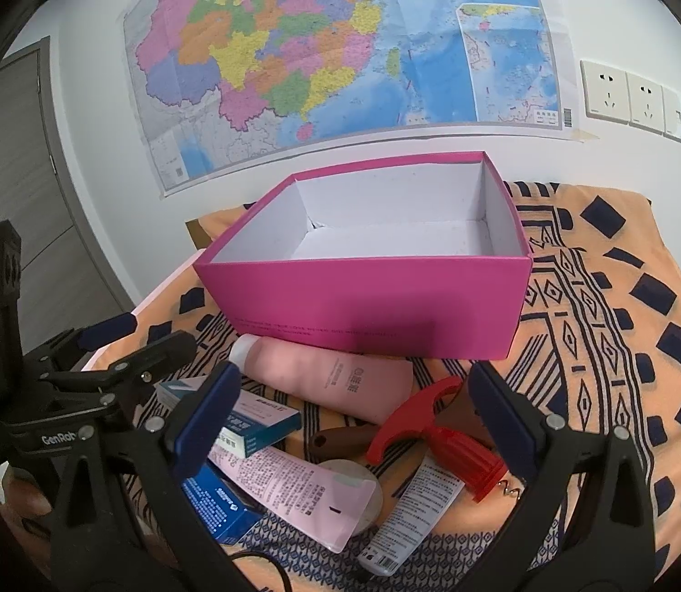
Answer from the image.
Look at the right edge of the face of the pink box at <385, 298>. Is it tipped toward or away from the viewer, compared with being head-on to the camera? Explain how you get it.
Normal (right, down, forward): [-0.31, 0.68, -0.66]
Result: toward
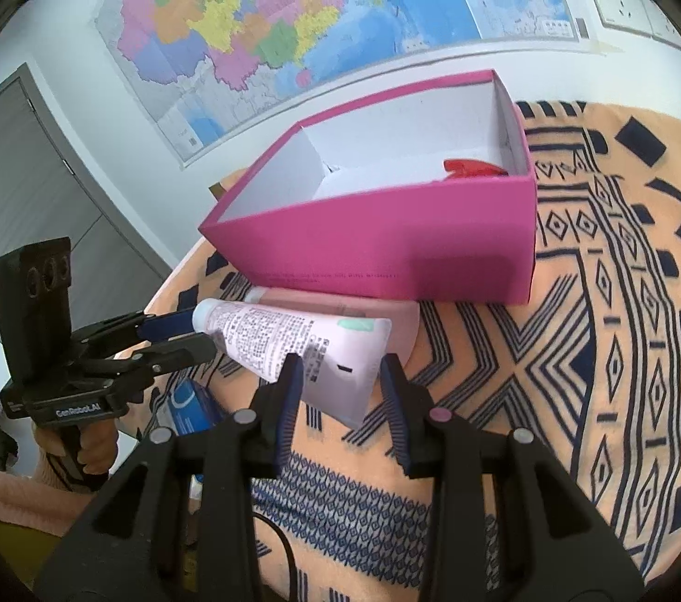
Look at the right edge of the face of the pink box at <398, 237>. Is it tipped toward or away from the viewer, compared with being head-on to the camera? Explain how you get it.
Normal (right, down, forward): [-0.35, 0.83, -0.44]
Result: toward
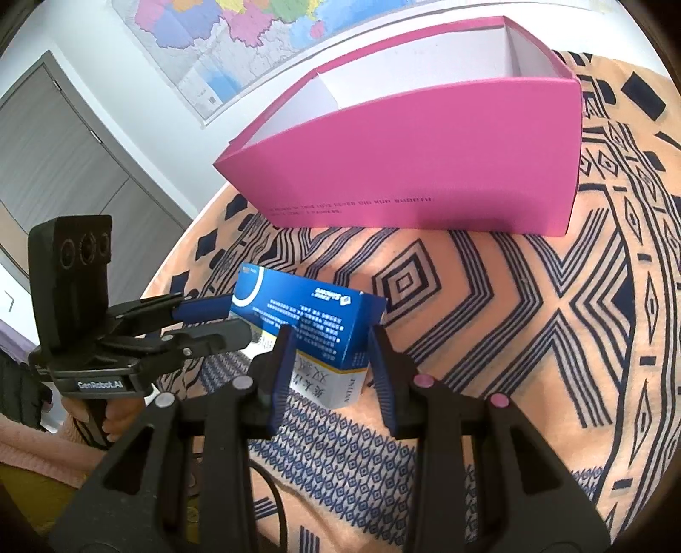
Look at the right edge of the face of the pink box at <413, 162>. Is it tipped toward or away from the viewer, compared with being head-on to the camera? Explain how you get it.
Normal (right, down, forward): [-0.38, 0.86, -0.35]
Result: toward
